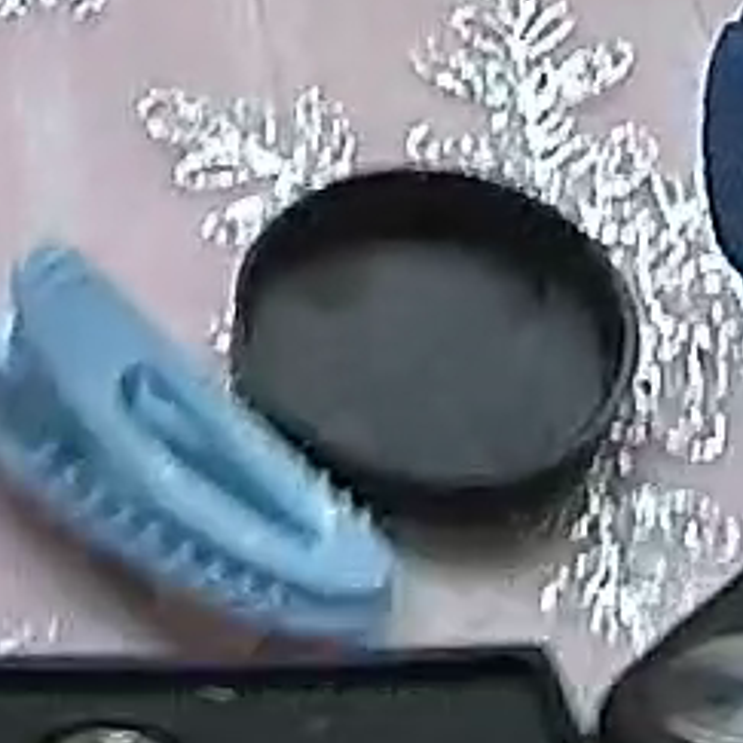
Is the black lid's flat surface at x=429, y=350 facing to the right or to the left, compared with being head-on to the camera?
Right

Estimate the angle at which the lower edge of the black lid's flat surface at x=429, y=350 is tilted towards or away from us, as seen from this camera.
36 degrees towards

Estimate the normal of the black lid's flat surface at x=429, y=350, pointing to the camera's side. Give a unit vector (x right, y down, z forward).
x=0.10, y=-0.58, z=-0.81

